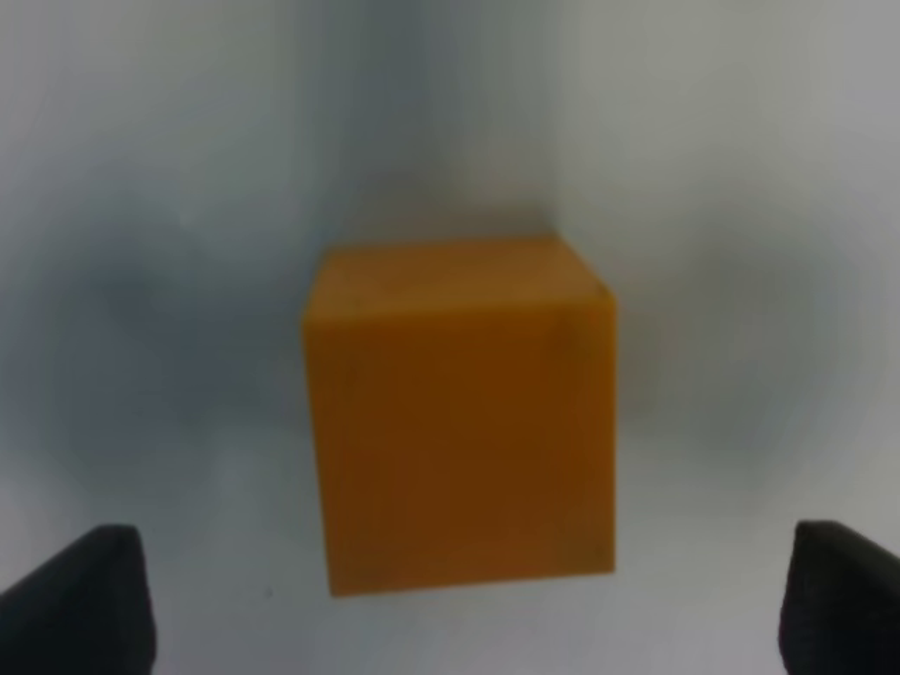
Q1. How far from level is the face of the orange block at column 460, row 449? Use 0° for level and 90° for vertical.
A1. 2 degrees

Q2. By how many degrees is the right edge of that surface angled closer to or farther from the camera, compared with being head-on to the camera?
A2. 4 degrees farther

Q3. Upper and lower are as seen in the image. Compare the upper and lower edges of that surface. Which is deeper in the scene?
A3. lower

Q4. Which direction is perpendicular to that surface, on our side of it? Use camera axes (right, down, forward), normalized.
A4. x=0.06, y=0.25, z=-0.97

